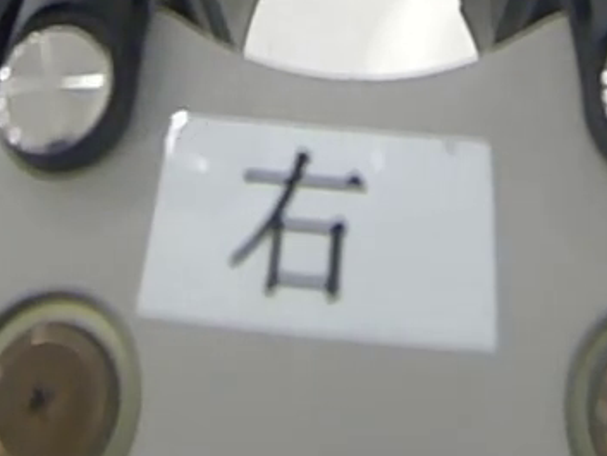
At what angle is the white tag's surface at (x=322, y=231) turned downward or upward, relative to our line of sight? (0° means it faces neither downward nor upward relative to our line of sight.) 5° up
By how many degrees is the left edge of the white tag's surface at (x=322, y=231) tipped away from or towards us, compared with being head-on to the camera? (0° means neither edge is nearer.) 1° towards
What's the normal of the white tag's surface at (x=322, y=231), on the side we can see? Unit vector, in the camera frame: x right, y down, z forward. x=0.00, y=-0.09, z=-1.00
